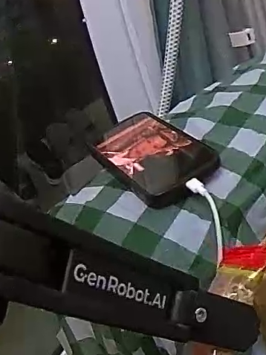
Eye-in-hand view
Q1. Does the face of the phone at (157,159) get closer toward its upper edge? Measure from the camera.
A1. No

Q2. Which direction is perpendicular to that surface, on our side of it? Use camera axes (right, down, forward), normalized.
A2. (-0.31, -0.82, -0.49)

